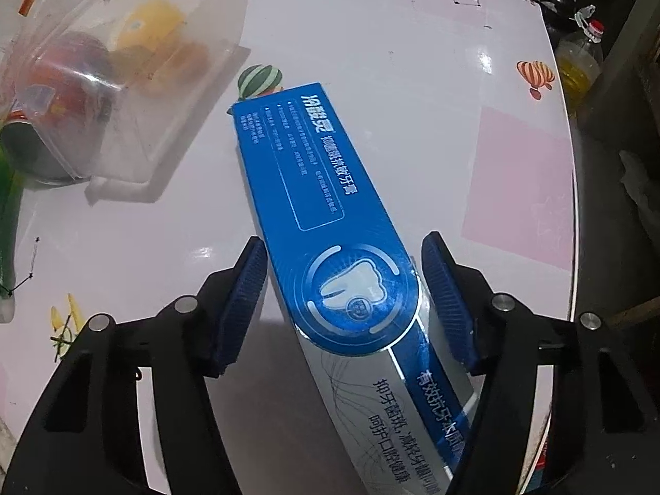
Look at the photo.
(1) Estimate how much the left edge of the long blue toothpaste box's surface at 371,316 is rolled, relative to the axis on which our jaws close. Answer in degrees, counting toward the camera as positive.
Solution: 1
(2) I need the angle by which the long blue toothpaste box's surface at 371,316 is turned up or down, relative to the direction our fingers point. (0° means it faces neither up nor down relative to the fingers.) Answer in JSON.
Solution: {"direction": "up", "degrees": 45}
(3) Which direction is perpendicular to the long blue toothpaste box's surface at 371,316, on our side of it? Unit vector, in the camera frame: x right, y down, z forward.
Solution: (-0.02, -0.25, -0.97)
